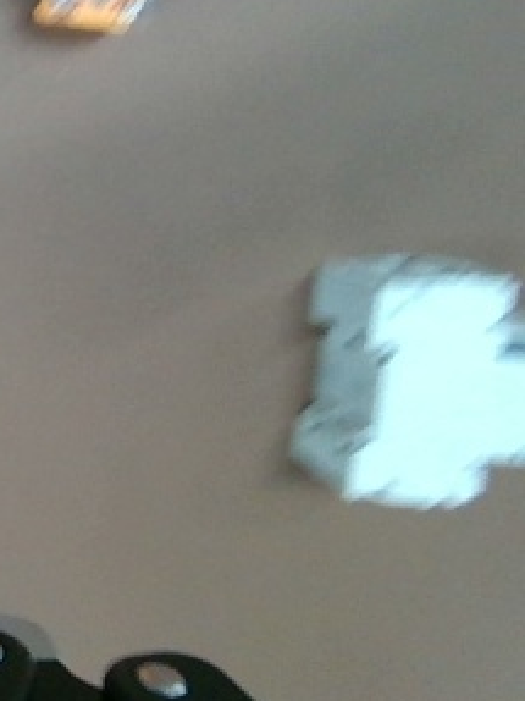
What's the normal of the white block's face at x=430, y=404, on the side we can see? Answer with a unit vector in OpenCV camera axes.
x=0.43, y=0.27, z=-0.86

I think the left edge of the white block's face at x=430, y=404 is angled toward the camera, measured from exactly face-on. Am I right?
yes

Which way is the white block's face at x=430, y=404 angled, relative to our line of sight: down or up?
down

